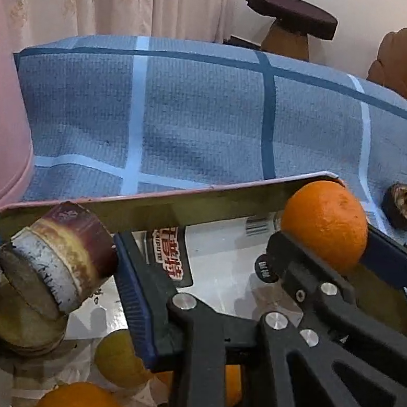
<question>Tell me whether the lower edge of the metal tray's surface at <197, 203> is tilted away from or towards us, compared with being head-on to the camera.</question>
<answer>Away</answer>
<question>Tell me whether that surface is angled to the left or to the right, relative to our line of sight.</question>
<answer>Right</answer>
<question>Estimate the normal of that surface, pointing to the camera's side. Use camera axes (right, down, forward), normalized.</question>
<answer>[0.29, 0.83, -0.48]</answer>
